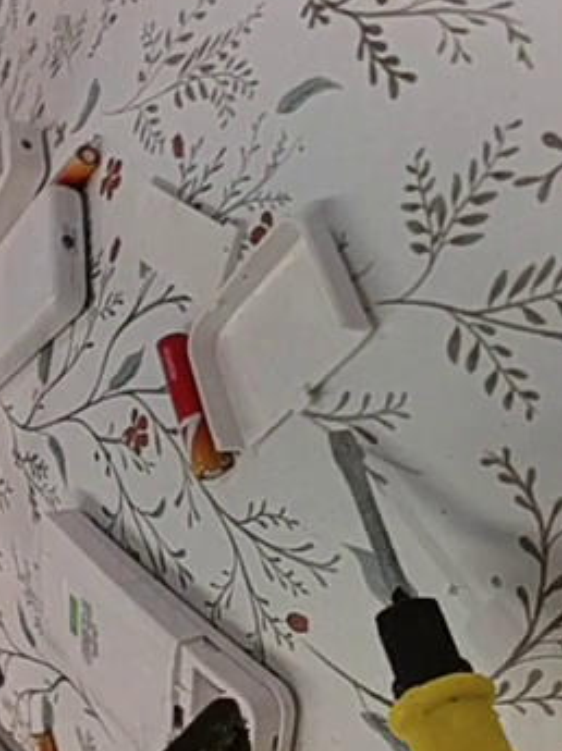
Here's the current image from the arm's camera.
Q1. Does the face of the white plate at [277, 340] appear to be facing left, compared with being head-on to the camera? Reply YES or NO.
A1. YES

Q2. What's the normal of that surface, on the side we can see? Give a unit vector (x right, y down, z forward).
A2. [-0.77, -0.02, -0.64]

